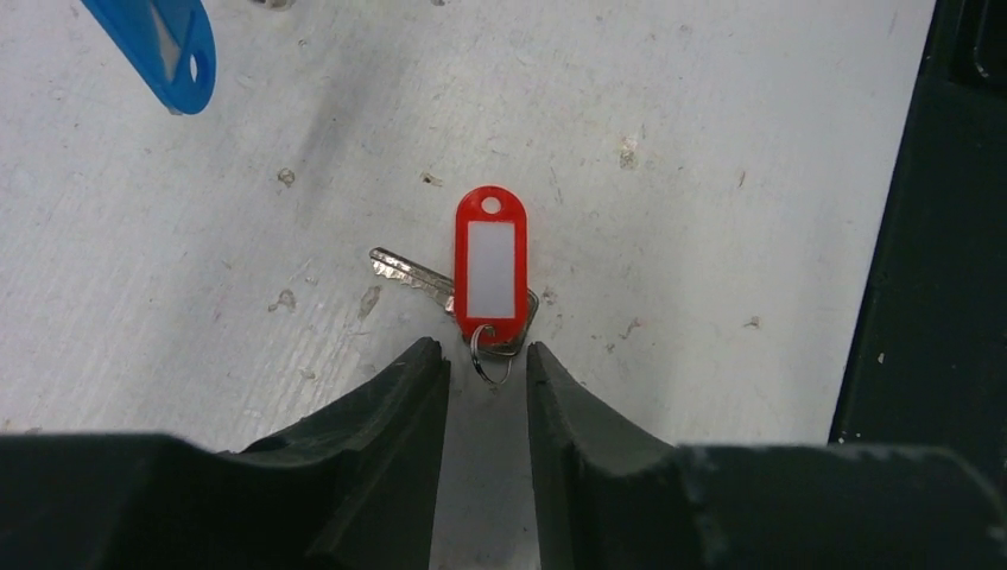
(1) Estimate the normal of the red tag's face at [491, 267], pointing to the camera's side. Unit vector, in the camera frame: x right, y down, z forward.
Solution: x=0.13, y=-0.19, z=-0.97
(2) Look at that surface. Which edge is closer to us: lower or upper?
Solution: lower
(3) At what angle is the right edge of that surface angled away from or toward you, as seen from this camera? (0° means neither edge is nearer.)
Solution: 6 degrees away
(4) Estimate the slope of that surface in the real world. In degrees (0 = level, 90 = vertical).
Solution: 4 degrees
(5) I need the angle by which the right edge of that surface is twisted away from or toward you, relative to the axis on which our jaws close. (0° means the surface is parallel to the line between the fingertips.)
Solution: 7 degrees away
